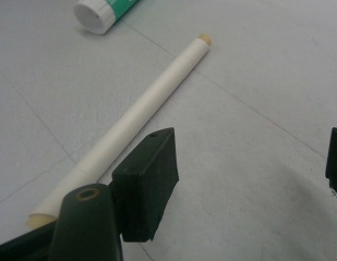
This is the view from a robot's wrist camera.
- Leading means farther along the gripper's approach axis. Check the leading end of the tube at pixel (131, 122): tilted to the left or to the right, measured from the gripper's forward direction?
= Right
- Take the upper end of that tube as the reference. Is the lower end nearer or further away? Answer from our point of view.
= Nearer
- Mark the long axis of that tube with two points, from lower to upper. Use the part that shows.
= (32, 229) and (210, 37)
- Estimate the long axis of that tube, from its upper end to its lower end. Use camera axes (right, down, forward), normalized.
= [-0.56, 0.73, -0.38]
